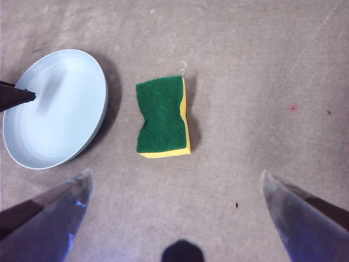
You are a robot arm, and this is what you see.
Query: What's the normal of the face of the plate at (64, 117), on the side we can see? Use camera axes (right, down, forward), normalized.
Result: x=-0.33, y=-0.26, z=-0.90
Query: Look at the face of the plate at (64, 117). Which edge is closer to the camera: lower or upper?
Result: The lower edge
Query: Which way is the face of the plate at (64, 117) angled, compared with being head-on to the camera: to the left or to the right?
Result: To the left
